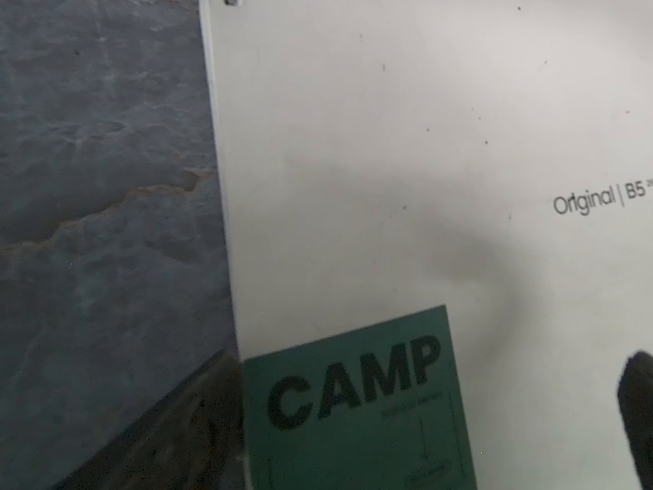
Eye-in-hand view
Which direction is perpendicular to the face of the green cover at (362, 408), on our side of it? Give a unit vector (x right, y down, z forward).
x=0.08, y=-0.04, z=-1.00
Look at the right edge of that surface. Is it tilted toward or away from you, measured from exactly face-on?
Away from me.
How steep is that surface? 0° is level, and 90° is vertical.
3 degrees.
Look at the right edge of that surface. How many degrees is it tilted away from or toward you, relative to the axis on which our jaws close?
19 degrees away from me.
